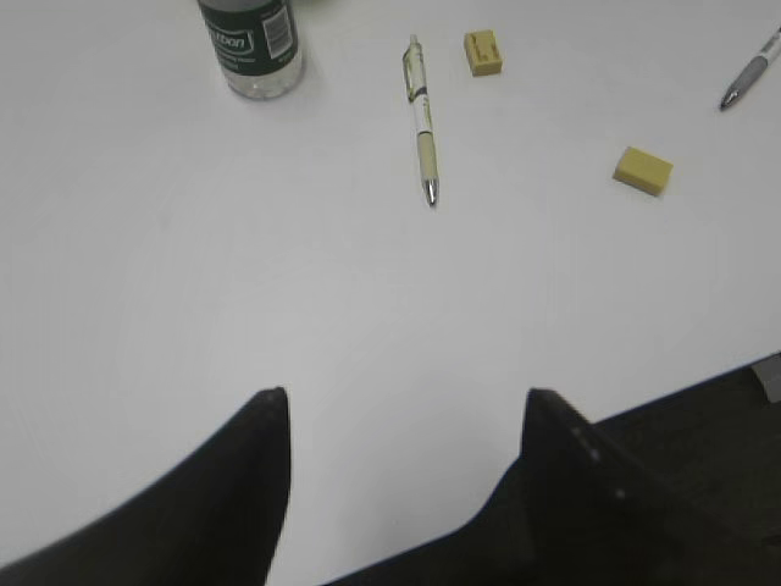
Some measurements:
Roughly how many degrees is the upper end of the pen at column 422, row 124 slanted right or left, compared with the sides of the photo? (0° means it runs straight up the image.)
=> left by 8°
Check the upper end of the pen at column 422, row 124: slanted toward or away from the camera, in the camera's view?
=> away
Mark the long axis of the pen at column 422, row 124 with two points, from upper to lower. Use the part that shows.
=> column 410, row 36 and column 434, row 206
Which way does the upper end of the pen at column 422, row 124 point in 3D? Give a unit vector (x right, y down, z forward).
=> x=-0.09, y=-0.91, z=0.41
